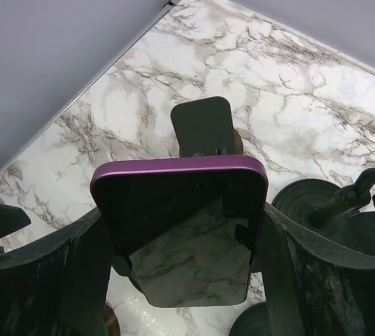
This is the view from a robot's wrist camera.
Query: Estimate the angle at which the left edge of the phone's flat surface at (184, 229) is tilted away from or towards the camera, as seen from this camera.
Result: 1° away from the camera
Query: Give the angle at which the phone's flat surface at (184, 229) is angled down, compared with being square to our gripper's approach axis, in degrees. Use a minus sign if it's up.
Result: -5
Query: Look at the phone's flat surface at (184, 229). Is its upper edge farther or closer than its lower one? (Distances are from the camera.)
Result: Closer
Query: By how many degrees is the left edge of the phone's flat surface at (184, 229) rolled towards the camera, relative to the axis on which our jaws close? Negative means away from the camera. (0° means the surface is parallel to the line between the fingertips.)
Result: 1
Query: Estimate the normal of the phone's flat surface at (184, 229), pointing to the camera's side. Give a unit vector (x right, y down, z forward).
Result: (-0.01, 0.71, -0.71)
